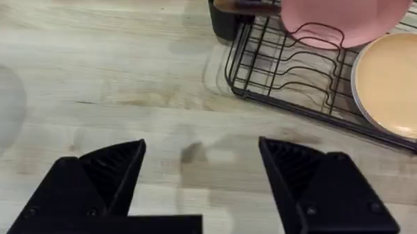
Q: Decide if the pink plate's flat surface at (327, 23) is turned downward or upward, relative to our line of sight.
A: Downward
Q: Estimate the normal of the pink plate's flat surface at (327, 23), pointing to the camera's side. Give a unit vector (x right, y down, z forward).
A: (-0.27, 0.63, -0.73)
